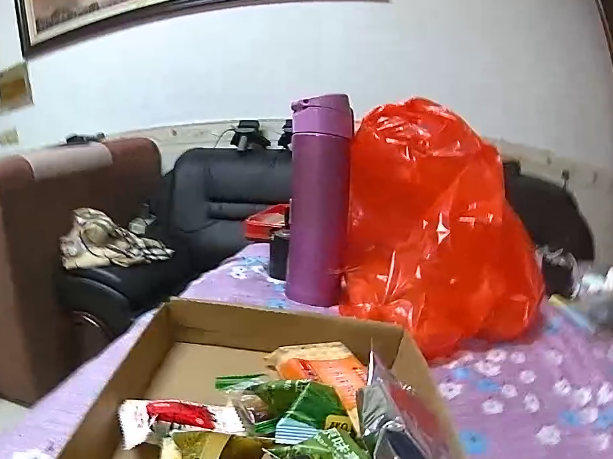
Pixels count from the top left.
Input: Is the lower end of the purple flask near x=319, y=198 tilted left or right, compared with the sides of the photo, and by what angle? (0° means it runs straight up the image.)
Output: 2 degrees left
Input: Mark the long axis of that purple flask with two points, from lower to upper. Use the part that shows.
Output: x=310, y=305 and x=319, y=91
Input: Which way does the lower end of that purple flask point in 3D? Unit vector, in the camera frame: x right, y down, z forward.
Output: [-0.09, 0.99, 0.07]
